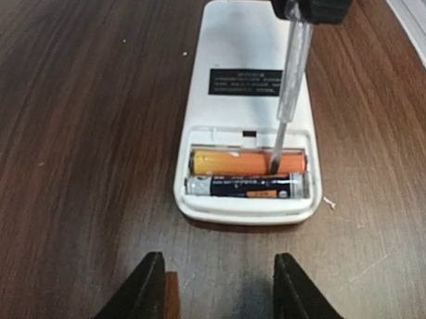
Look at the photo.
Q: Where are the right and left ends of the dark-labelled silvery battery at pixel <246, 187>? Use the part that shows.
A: <305, 187> and <186, 185>
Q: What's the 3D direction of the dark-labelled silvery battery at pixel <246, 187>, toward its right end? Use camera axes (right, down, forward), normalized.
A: (1.00, 0.03, -0.06)
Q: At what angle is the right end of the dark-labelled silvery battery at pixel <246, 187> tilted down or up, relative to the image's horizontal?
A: down by 1 degree
